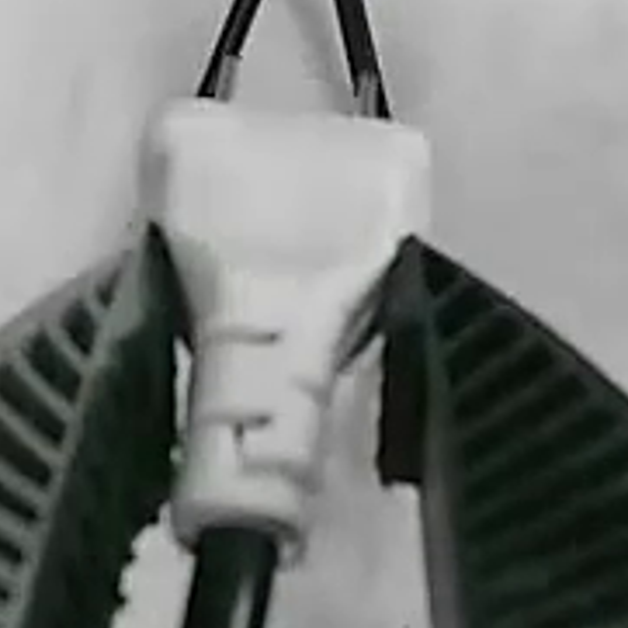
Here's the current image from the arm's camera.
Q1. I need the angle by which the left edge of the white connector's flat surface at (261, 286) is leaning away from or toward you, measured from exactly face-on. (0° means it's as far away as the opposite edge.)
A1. 3° toward me

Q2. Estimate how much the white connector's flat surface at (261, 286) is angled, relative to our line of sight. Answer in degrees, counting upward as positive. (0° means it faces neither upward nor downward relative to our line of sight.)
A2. 27

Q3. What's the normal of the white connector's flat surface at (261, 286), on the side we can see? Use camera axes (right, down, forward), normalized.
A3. (0.08, -0.44, -0.89)

